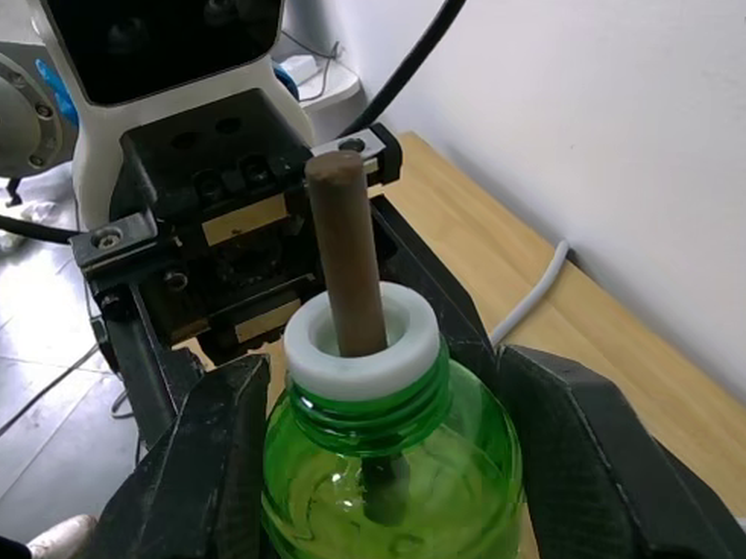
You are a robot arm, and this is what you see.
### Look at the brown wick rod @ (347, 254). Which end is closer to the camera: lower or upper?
Upper

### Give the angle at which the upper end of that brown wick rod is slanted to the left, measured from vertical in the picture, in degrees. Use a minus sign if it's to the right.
9

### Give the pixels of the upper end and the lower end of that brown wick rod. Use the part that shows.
(331, 150) and (363, 355)

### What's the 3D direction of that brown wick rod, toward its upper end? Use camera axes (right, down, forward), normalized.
x=-0.12, y=-0.88, z=-0.47

